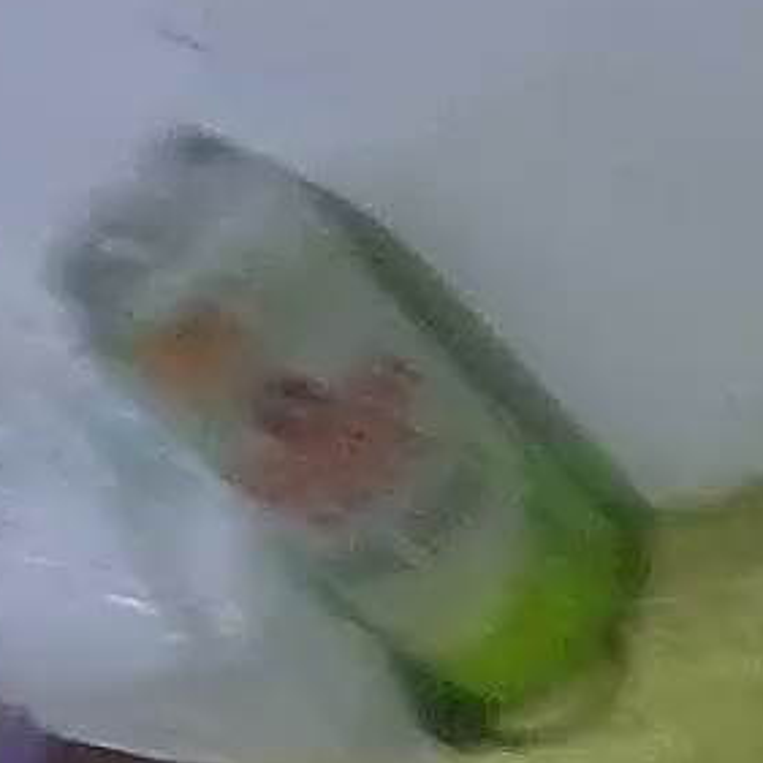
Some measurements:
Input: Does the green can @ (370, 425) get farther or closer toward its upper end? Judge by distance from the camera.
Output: Closer
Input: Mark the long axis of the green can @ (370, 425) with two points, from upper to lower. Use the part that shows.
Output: (129, 168) and (611, 682)
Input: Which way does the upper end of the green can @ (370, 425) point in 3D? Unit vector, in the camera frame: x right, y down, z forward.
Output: x=-0.62, y=-0.67, z=-0.40
